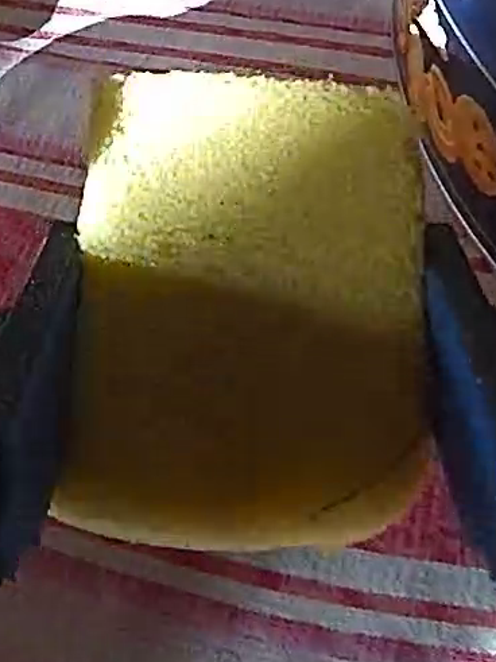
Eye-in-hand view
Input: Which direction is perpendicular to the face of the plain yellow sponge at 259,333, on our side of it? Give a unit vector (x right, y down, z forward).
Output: [0.05, -0.09, -0.99]
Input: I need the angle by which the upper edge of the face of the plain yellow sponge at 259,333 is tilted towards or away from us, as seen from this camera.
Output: away by 5 degrees
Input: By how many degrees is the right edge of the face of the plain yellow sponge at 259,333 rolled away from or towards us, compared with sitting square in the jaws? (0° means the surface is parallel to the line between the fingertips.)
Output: away by 2 degrees
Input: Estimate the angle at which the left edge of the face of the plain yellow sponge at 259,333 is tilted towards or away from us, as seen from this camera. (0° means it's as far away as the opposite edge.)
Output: towards by 3 degrees
